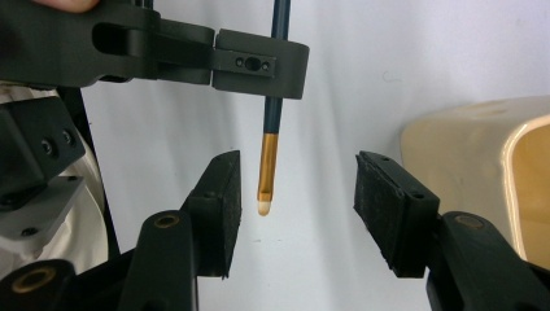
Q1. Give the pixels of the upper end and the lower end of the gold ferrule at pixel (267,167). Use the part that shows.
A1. (270,133) and (264,201)

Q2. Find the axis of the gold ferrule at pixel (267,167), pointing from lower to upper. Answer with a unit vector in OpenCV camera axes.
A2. x=0.09, y=-0.94, z=-0.34

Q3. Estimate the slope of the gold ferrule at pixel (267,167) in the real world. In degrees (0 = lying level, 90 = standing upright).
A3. 12 degrees.

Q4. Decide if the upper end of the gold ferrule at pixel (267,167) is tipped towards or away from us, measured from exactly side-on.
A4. Towards.

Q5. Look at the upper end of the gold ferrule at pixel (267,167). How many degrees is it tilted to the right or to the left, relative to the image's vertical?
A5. 5 degrees right.

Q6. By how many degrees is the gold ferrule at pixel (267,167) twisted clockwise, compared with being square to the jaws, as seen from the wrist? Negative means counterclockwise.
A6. 5

